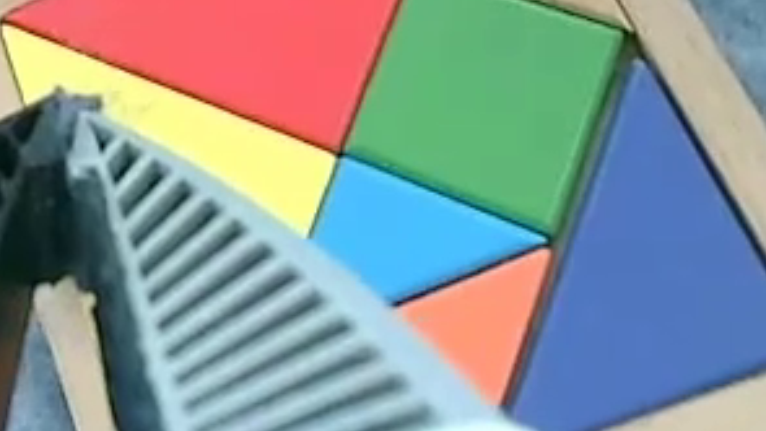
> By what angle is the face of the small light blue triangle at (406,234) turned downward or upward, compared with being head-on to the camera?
5° upward
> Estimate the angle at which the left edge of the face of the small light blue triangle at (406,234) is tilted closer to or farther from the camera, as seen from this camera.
2° farther from the camera
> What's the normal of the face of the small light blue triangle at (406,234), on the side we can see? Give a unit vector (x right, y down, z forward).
(-0.05, -0.11, -0.99)
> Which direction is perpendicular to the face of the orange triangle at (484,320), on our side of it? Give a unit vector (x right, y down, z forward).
(-0.01, -0.08, -1.00)
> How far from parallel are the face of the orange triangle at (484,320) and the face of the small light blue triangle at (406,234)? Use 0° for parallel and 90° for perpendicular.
3°
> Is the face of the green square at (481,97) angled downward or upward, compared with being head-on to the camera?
upward
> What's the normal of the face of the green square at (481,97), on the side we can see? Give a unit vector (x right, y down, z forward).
(-0.04, -0.11, -0.99)
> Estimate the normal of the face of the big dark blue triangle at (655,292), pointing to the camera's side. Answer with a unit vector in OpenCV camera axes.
(-0.02, -0.10, -1.00)
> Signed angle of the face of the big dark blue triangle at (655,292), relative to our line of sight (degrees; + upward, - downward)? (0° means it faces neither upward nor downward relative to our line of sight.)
3
